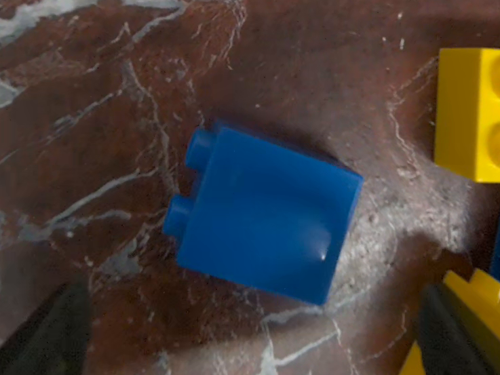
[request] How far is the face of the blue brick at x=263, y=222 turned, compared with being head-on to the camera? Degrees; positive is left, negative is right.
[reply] -11
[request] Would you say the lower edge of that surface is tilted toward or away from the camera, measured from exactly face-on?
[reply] away from the camera
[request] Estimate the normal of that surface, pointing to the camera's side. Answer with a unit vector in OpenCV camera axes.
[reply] x=0.16, y=0.27, z=-0.95
